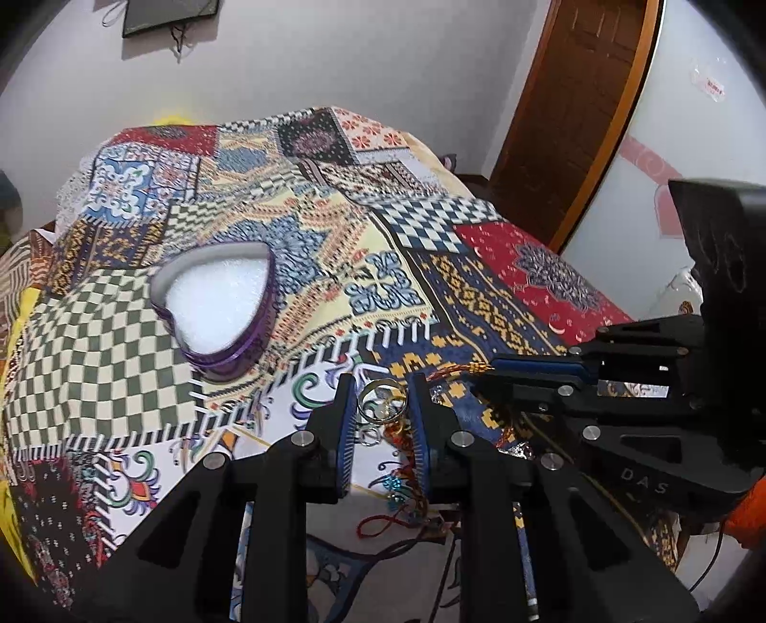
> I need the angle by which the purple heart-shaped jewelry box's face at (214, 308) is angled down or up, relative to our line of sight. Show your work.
Normal (right, down, forward): [0.14, -0.60, -0.79]
Result: Up by 40°
